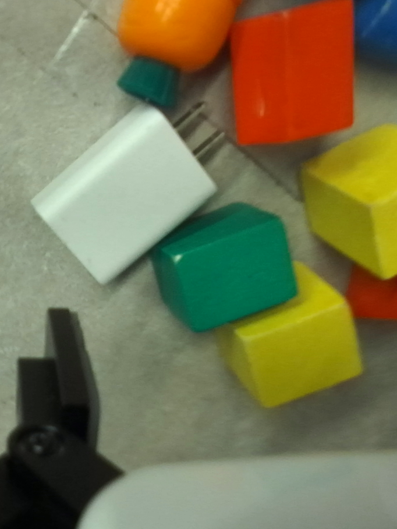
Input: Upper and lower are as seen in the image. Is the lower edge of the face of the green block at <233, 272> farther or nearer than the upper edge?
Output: farther
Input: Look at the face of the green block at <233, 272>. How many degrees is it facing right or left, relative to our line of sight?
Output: right by 24°
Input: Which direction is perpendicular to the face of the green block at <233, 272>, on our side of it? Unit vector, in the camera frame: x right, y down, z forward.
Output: [0.35, 0.26, -0.90]
